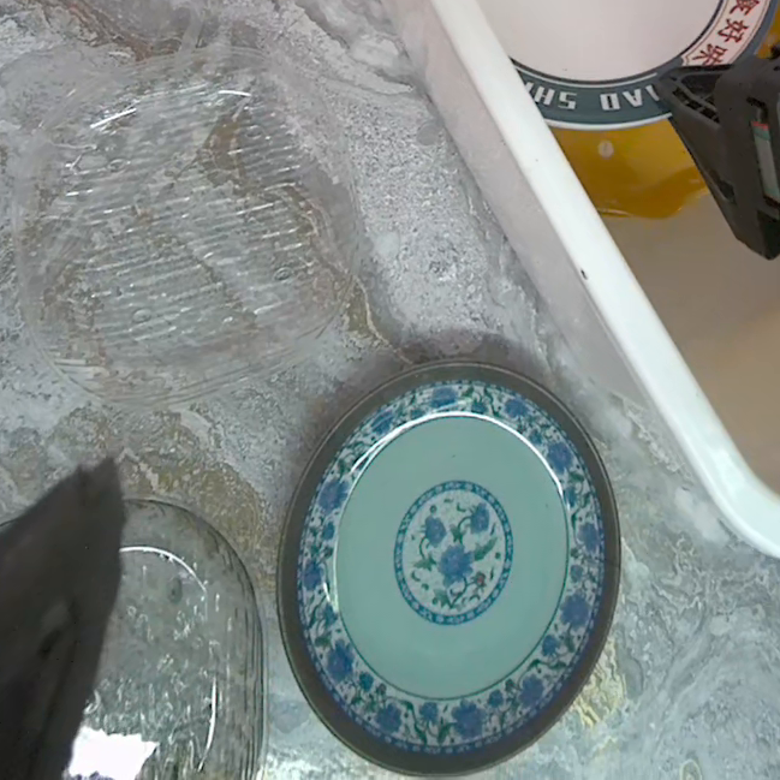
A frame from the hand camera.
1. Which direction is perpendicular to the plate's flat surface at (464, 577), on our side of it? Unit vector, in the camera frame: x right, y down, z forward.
(0.06, 0.10, -0.99)
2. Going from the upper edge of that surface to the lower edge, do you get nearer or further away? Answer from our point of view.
further away
